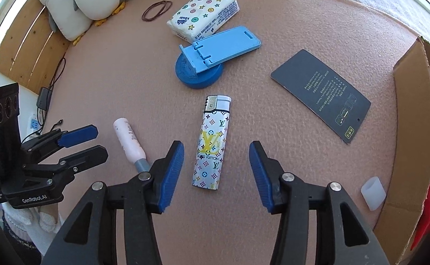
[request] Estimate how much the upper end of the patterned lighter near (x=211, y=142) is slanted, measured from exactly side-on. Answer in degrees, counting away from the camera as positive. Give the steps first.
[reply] Ends: upper (x=218, y=94); lower (x=205, y=188)
Axis, lower to upper (right, down, forward): [0.14, -0.99, 0.08]
Result: 1
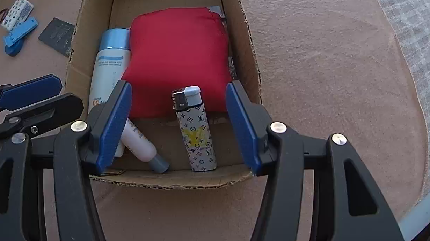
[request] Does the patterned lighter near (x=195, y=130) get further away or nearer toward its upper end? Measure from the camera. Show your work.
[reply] Ends: upper (x=184, y=87); lower (x=205, y=172)
Axis, lower to upper (right, down, forward): [-0.19, -0.88, -0.44]
Result: nearer
